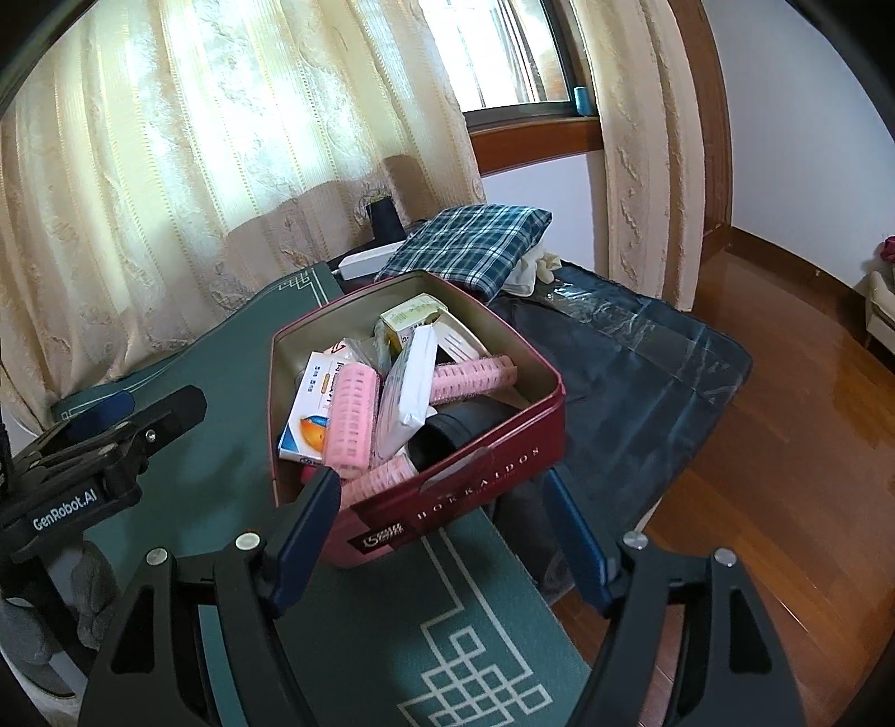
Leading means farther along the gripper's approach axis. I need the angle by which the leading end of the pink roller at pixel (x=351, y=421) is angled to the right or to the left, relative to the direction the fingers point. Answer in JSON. {"direction": "left", "degrees": 4}
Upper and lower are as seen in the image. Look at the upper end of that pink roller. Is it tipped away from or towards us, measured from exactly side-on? Away
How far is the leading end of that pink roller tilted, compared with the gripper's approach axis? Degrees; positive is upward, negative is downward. 37
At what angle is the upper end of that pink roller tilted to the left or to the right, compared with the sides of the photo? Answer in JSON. {"direction": "right", "degrees": 6}
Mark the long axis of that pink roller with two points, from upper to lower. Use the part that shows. (x=359, y=363) and (x=346, y=479)
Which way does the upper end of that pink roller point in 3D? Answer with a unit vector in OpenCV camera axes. (-0.06, -0.75, 0.66)
